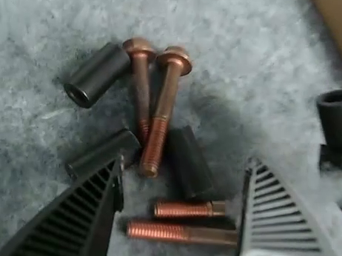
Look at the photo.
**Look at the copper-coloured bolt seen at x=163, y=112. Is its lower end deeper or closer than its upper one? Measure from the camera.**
Closer

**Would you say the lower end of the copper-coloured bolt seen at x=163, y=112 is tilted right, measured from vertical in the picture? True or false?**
False

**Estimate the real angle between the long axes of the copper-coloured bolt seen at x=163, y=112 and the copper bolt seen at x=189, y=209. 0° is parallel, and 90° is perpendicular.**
73 degrees

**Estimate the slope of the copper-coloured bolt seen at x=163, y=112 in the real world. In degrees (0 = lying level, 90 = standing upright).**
2 degrees

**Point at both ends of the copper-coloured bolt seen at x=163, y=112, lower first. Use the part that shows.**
x=146, y=176 and x=181, y=47

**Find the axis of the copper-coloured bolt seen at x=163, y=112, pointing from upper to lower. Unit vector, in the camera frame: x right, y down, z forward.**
[-0.22, 0.86, -0.46]

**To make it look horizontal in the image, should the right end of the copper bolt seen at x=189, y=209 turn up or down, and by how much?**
0 degrees

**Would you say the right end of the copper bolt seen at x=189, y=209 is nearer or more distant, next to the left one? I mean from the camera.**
More distant

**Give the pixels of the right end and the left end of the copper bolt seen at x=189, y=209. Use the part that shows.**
x=225, y=209 and x=154, y=209

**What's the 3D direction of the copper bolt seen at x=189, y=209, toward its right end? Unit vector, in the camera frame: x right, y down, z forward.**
[0.96, 0.04, 0.27]

